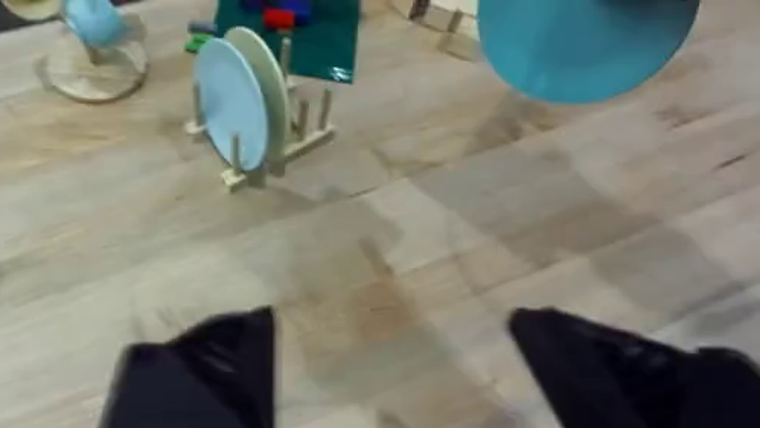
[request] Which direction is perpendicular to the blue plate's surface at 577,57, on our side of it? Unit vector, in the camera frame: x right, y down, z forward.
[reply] x=-0.40, y=0.48, z=-0.78
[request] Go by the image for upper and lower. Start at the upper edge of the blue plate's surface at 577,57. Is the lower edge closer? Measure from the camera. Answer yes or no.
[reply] no
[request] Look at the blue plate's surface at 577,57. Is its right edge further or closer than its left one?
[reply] closer
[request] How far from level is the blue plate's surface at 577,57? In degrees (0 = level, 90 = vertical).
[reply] 72 deg
